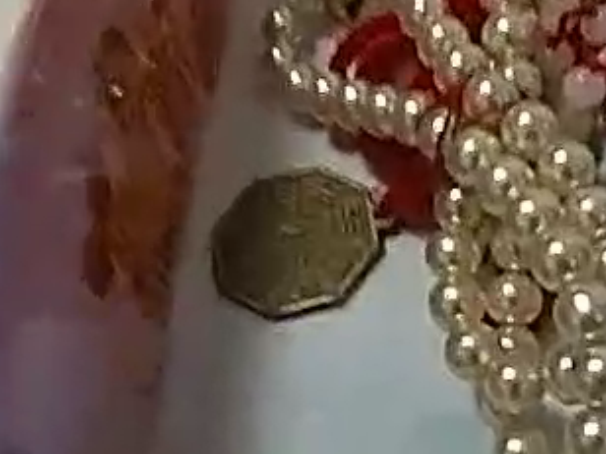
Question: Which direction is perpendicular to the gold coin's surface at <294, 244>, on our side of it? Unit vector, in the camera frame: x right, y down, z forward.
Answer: x=-0.25, y=-0.55, z=-0.79

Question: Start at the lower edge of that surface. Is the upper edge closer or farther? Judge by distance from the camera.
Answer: Farther

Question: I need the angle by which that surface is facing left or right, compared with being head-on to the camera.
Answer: 18 degrees left

